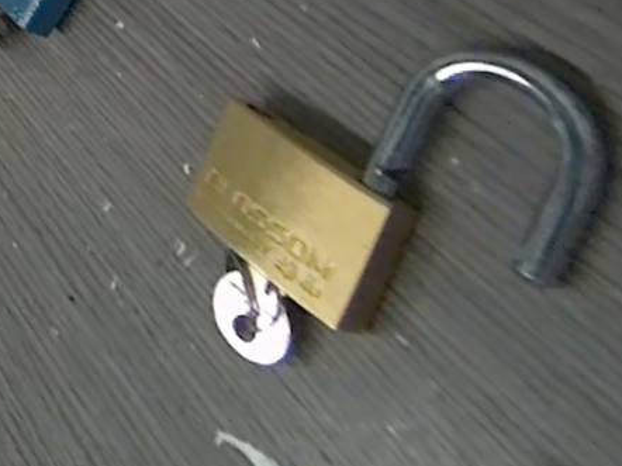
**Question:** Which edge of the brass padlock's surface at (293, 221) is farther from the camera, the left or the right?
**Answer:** the left edge

